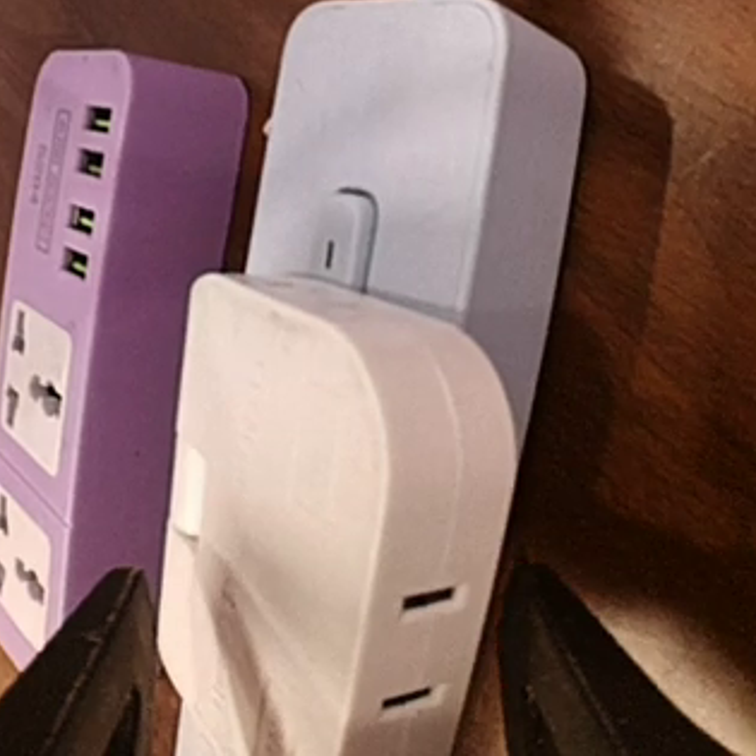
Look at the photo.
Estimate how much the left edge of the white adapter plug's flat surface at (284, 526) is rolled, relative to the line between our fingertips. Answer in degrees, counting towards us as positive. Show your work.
Normal (right, down, forward): x=-0.80, y=0.02, z=-0.59
Line between the fingertips: x=1.00, y=-0.03, z=0.06
Result: -57
